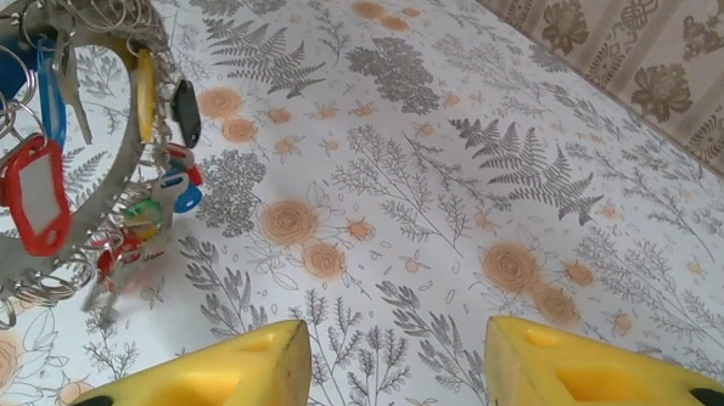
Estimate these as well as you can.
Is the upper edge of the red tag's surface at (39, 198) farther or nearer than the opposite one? Nearer
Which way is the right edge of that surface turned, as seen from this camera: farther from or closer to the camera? Farther from the camera
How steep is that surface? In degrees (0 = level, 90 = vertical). 87°
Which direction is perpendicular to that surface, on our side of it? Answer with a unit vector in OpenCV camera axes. [0.96, 0.25, -0.11]
